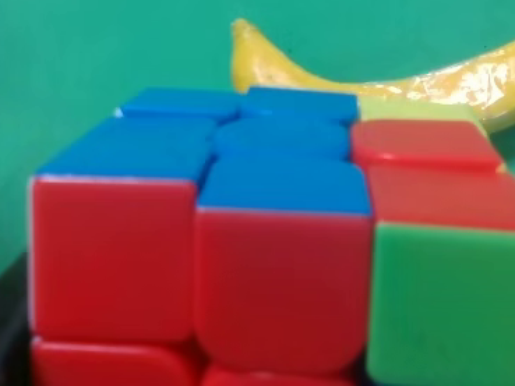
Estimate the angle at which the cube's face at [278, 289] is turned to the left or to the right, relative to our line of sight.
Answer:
6° to the left
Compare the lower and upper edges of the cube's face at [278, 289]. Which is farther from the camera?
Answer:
the lower edge
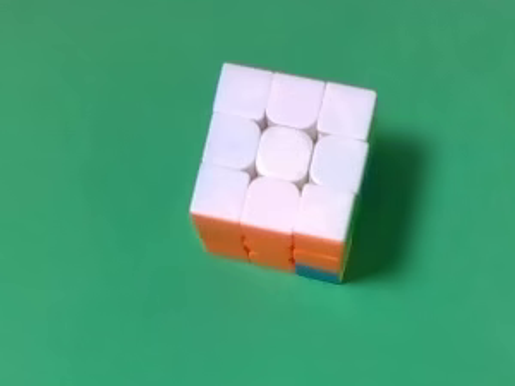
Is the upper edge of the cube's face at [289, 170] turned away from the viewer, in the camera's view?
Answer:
yes
